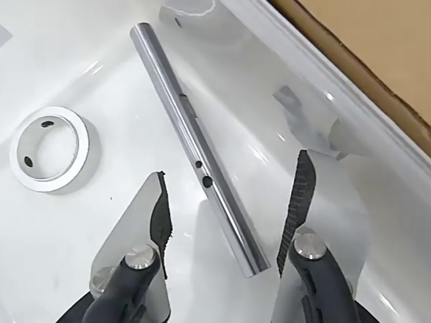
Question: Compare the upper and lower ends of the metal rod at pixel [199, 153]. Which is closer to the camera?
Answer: lower

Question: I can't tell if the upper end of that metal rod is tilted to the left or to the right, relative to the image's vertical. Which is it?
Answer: left

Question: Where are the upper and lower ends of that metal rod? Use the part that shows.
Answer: [137, 24] and [256, 274]

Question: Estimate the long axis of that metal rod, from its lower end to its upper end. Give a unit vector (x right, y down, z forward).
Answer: [-0.42, -0.87, 0.27]

